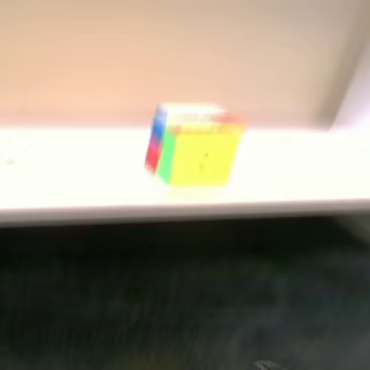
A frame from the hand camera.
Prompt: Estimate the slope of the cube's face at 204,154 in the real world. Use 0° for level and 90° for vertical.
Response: 89 deg

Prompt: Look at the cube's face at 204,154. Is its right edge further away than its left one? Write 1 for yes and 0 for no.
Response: 1

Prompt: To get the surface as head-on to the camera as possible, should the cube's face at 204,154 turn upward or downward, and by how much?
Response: turn it 24 deg up

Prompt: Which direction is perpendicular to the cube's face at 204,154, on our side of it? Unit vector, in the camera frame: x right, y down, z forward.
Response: (0.41, 0.43, -0.81)

